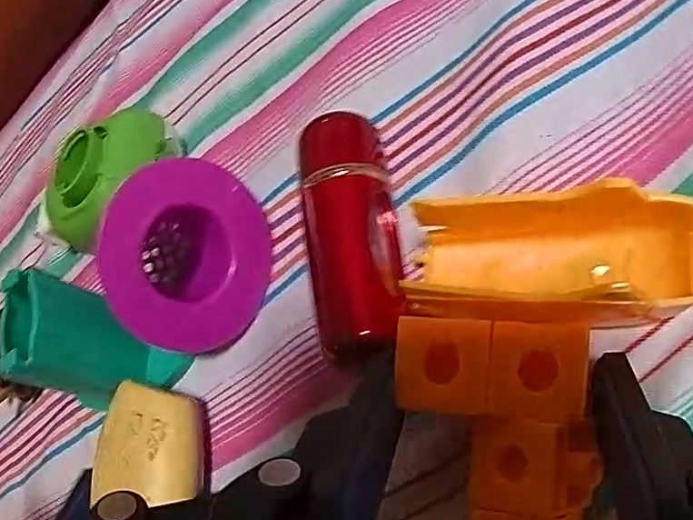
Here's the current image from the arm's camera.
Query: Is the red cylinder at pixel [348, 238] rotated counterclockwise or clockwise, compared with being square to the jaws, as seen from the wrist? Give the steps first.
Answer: Ends: upper [335, 112]; lower [367, 362]
Axis, lower to upper (right, down, forward): (-0.12, -0.95, 0.28)
Fingers: (0.25, -0.33, 0.91)
Result: counterclockwise
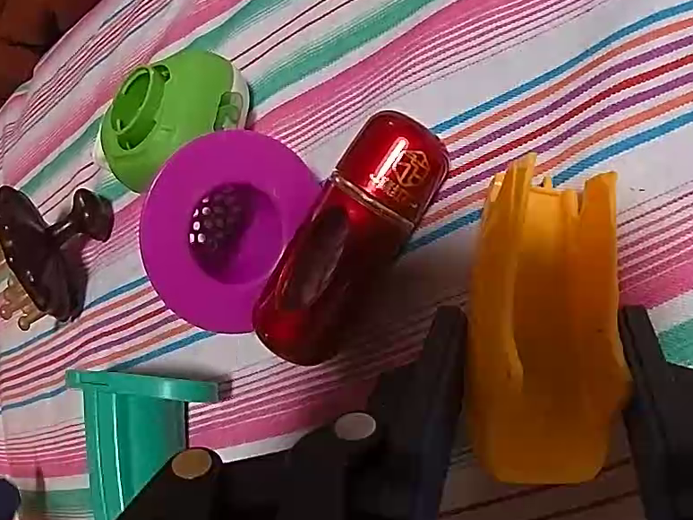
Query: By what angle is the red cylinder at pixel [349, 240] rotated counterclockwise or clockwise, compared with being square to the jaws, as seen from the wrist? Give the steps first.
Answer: Ends: upper [422, 125]; lower [282, 358]
Axis, lower to upper (right, down, forward): (0.52, -0.84, -0.17)
Fingers: (0.32, -0.40, 0.86)
Result: 34 deg clockwise
